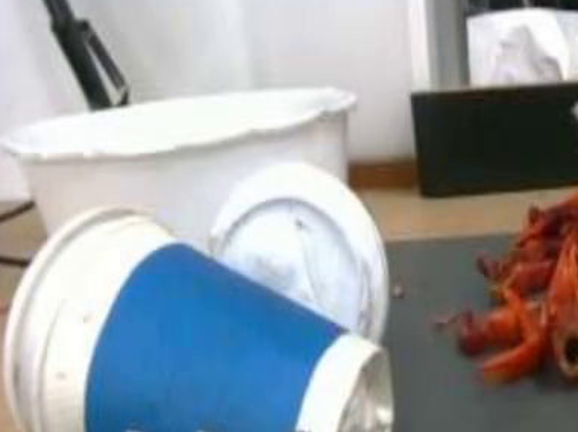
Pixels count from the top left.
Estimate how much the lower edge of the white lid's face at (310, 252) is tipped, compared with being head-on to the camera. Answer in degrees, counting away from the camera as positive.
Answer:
-2
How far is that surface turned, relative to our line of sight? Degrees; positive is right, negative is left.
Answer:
-7
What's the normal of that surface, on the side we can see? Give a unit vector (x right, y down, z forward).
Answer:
(-0.15, -0.07, -0.99)
